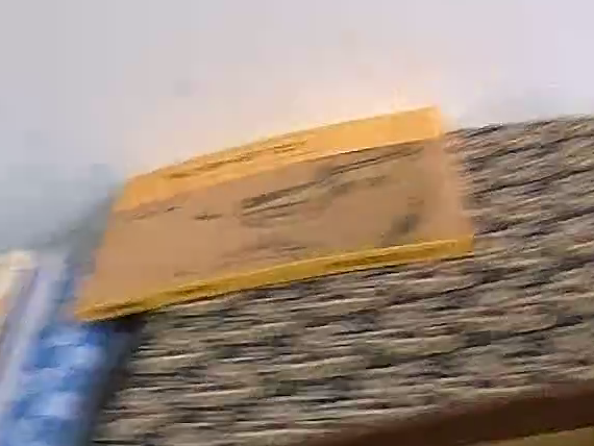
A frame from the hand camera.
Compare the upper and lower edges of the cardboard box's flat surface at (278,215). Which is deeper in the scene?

Upper.

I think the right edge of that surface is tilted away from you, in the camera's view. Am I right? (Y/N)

N

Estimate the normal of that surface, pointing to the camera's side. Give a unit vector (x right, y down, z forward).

x=-0.33, y=-0.80, z=-0.49

